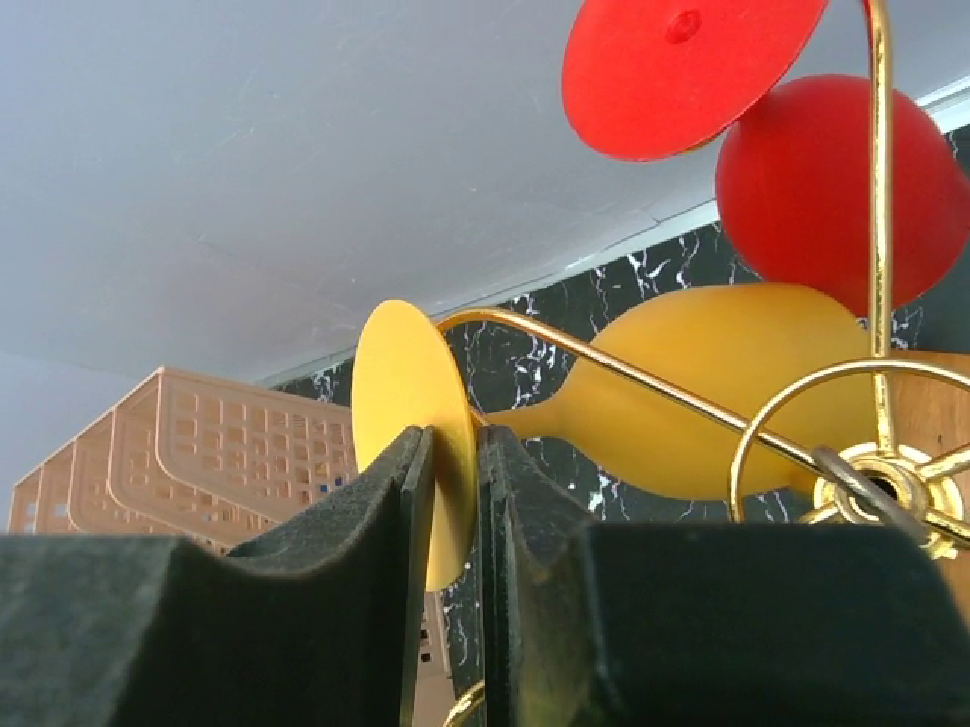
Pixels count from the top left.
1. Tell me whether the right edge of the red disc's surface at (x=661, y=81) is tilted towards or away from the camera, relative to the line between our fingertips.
Towards
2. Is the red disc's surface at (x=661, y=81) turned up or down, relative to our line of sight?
Up
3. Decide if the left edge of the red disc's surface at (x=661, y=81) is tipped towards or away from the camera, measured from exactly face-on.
Away
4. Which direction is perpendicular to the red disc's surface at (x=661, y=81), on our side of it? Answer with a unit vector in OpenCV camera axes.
(-0.73, -0.22, -0.65)
